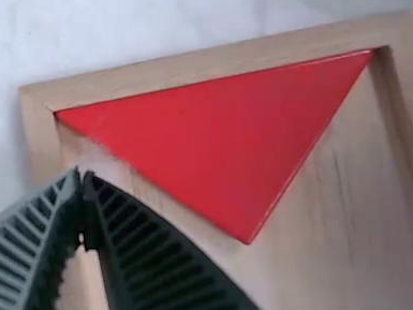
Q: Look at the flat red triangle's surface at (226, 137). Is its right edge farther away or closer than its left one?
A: farther away
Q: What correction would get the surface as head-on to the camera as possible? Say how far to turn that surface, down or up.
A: turn it 2 degrees down
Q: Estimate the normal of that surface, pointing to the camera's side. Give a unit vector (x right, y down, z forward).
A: (0.14, 0.01, -0.99)
